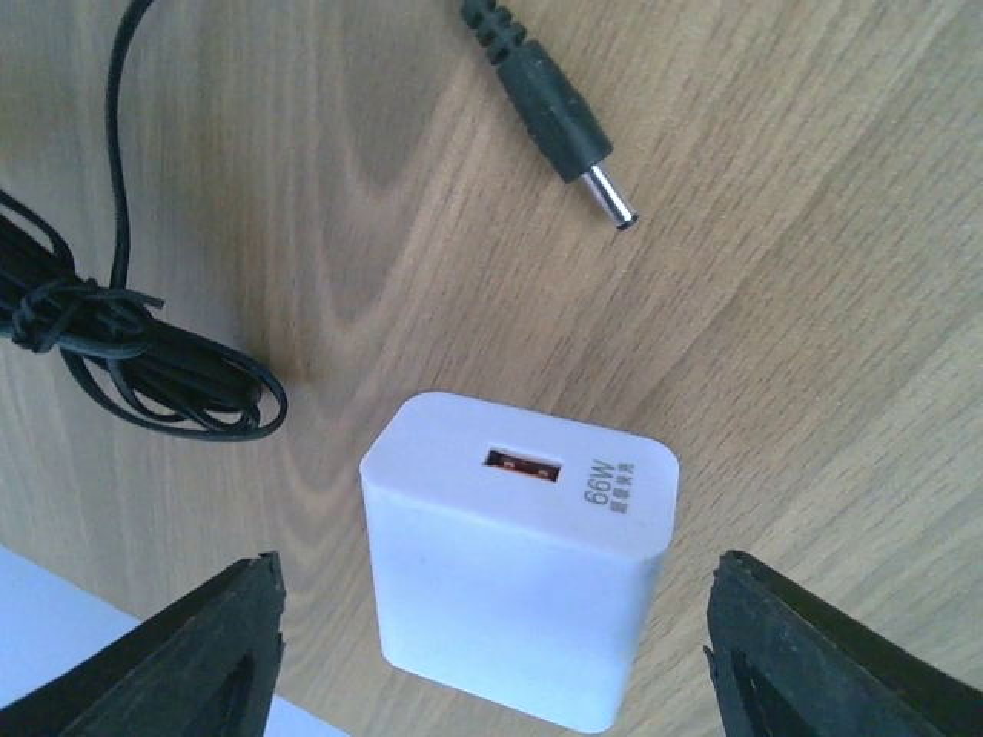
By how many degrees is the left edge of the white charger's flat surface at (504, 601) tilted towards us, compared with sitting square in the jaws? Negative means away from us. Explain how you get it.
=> Normal (right, down, forward): [-0.31, 0.49, -0.82]
Line between the fingertips: [1.00, -0.01, 0.00]
Result: -18
